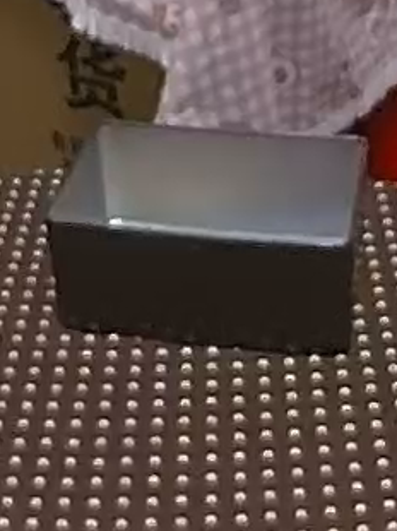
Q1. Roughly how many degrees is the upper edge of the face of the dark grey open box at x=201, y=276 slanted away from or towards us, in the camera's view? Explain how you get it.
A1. Normal (right, down, forward): x=-0.20, y=0.60, z=-0.77
Result: Towards by 38°.

